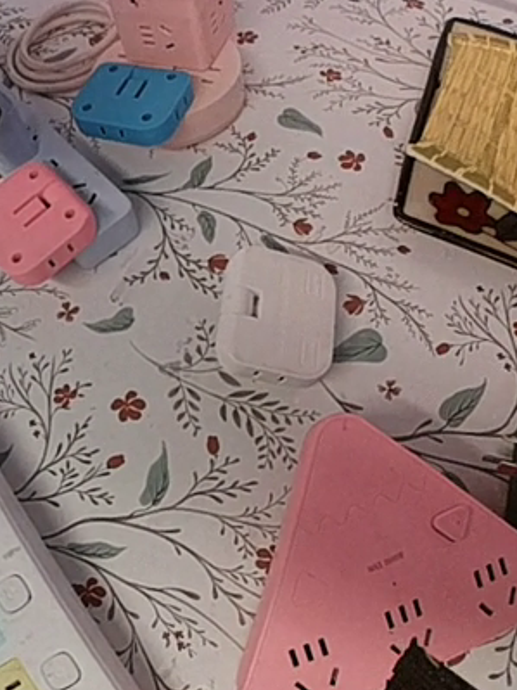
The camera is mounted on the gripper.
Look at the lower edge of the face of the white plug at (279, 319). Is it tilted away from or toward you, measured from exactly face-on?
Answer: Toward me.
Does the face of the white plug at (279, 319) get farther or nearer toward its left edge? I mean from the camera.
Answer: Nearer.
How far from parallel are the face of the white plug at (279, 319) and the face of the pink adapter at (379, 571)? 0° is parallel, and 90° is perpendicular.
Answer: 17 degrees.
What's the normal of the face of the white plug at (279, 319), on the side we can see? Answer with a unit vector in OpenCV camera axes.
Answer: [0.29, -0.35, -0.89]
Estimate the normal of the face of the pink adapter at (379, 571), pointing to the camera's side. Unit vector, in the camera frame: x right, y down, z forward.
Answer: [0.04, -0.23, -0.97]
